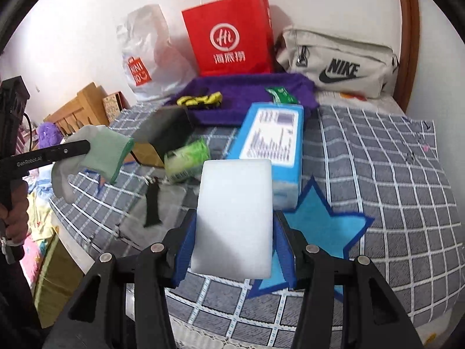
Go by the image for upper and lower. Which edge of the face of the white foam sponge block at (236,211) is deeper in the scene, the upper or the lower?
the upper edge
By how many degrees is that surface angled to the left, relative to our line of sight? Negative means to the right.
9
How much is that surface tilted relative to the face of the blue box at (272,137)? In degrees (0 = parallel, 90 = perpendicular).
13°
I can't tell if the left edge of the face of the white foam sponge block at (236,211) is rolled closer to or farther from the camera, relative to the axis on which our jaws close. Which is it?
farther from the camera
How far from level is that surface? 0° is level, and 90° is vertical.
14°
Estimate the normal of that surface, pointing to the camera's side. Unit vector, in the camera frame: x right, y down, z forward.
(-0.17, -0.42, -0.89)
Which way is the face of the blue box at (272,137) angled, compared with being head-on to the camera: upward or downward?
upward
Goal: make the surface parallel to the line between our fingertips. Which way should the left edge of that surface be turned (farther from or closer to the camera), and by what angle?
turn it 11° closer to the camera
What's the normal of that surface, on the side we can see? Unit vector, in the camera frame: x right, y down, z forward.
(-0.19, -0.61, -0.77)
